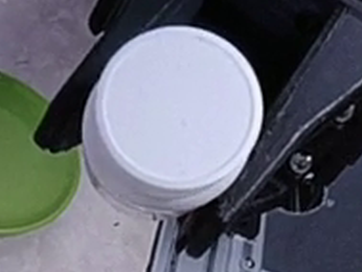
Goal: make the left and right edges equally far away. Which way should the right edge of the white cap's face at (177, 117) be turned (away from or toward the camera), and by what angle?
turn it 7 deg toward the camera
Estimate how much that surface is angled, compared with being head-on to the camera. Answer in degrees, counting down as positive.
-12
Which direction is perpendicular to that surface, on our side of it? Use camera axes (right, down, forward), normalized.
(0.12, -0.18, -0.98)
